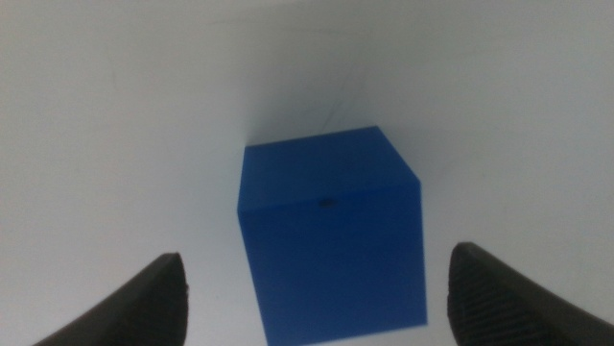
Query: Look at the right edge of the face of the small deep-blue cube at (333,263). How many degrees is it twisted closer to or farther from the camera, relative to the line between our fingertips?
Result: Farther from the camera by 4°
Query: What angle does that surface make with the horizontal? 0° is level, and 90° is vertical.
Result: 2°
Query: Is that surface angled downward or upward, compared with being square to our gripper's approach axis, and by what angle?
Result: Downward by 3°
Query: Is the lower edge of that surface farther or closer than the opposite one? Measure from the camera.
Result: Farther
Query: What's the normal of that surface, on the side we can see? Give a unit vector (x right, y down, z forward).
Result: x=0.08, y=0.40, z=-0.91
